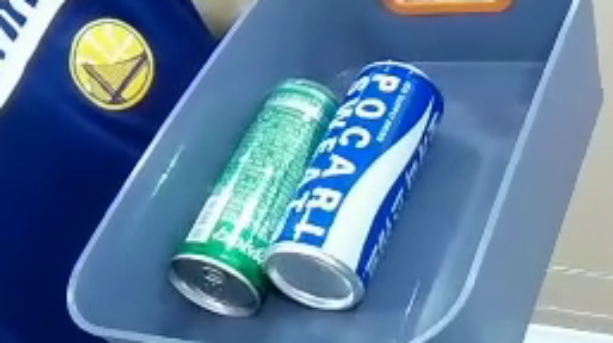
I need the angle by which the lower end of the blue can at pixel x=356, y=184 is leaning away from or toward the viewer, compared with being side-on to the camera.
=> Toward the viewer by 34°.
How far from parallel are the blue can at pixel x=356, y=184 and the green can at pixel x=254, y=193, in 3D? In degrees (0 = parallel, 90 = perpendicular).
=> 2°.
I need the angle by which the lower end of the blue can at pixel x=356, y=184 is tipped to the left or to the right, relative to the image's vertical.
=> To the left by 25°.
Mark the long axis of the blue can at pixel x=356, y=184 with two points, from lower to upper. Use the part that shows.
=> x=302, y=304 and x=413, y=66
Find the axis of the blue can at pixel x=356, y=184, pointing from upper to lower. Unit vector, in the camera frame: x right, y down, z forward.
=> [-0.36, 0.76, -0.54]
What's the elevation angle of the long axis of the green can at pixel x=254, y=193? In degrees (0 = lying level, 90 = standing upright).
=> 1°.
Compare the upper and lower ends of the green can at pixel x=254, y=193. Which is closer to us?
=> The lower end.
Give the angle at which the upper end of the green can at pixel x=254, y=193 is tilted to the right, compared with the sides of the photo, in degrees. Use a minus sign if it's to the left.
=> 25
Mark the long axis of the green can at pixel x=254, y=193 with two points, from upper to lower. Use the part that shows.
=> x=309, y=80 and x=202, y=307
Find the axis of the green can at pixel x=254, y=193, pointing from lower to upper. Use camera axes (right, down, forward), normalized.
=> [0.33, -0.76, 0.56]
